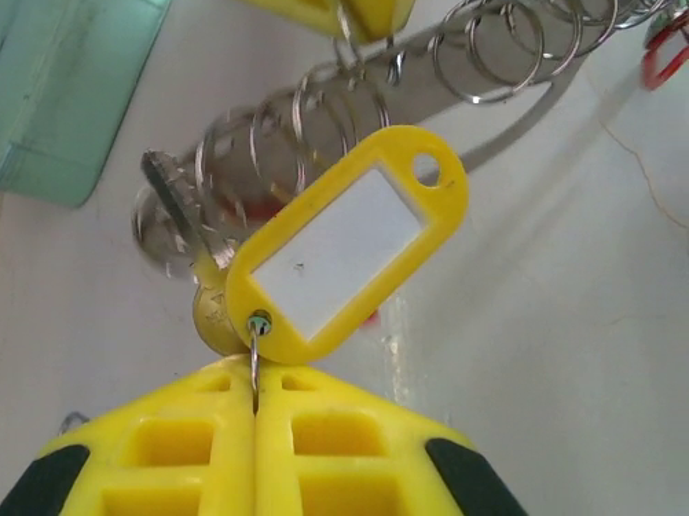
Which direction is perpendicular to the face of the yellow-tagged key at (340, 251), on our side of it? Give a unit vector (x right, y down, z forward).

x=0.29, y=-0.06, z=-0.96

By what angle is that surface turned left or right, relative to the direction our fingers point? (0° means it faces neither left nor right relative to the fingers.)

right by 10 deg

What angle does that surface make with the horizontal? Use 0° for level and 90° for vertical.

52 deg

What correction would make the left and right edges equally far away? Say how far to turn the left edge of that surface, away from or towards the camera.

turn it away from the camera by 16 deg

